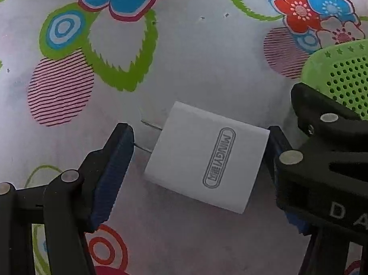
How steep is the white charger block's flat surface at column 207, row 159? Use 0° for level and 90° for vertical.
3°
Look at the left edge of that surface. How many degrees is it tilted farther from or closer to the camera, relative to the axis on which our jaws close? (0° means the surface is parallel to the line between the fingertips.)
Farther by 7°
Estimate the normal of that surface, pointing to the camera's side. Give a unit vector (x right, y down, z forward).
[-0.16, -0.18, -0.97]
